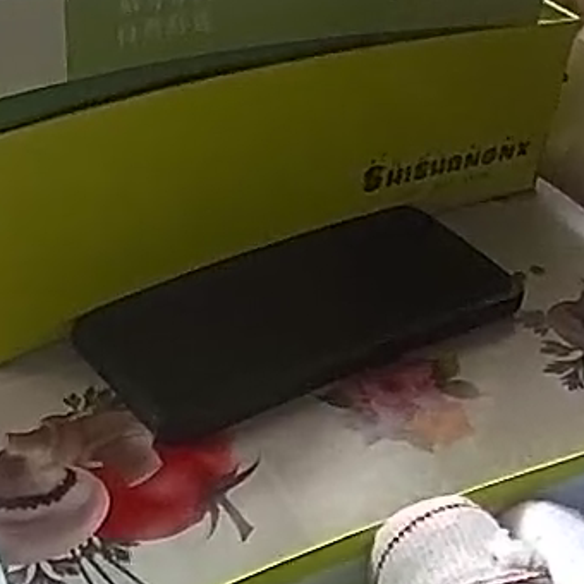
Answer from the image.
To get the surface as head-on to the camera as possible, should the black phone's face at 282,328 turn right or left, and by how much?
turn it 5° left
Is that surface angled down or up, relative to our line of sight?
up
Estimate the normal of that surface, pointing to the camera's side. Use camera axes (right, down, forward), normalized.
[0.07, -0.79, -0.62]
